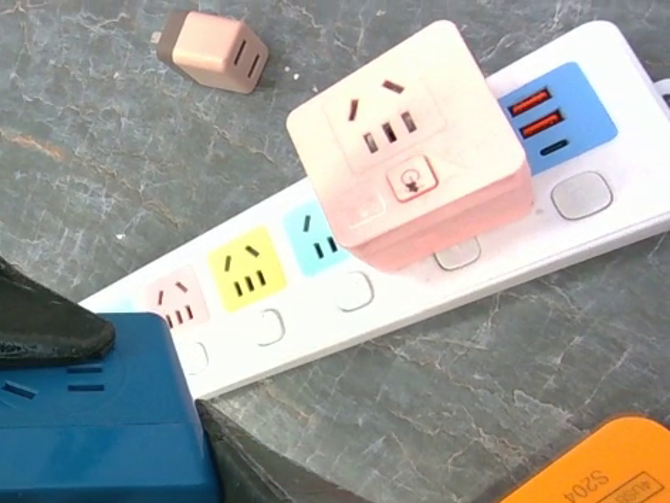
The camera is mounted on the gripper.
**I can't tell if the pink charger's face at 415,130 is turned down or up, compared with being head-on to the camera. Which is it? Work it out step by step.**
Normal (right, down, forward): (-0.28, -0.19, -0.94)
Result: Up

